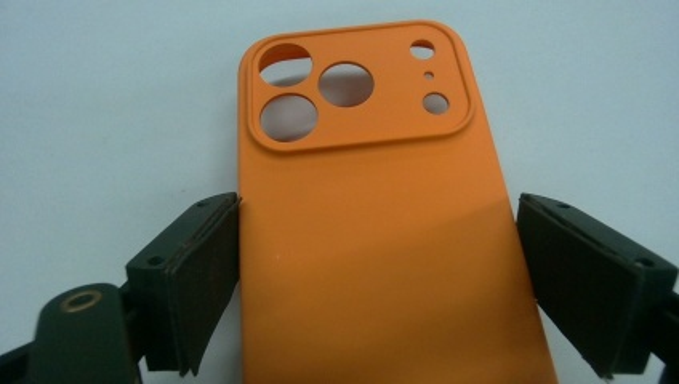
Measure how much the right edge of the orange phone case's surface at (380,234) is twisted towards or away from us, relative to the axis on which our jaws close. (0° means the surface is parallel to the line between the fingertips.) 1 deg towards
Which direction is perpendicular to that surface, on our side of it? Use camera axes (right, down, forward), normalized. (-0.02, -0.24, -0.97)
